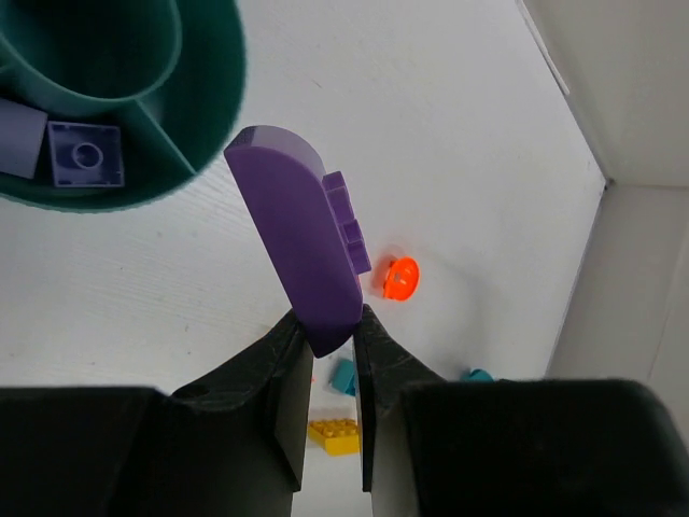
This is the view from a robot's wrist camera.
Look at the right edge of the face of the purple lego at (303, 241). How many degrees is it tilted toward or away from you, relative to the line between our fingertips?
0 degrees
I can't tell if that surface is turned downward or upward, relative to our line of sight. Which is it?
downward
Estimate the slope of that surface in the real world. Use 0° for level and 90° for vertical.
43 degrees
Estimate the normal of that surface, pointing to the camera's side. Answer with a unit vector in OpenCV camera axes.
[-0.01, 0.40, -0.91]
